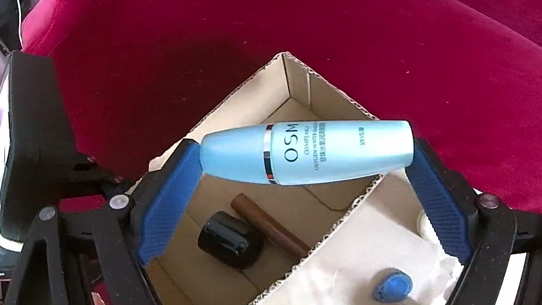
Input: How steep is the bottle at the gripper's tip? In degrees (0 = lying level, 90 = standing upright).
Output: 0 degrees
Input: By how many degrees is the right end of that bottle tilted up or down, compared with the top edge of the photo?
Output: 2 degrees up
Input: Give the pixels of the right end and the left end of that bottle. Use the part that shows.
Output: (413, 145) and (199, 153)
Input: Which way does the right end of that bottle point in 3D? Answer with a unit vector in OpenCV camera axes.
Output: (0.99, -0.02, -0.17)
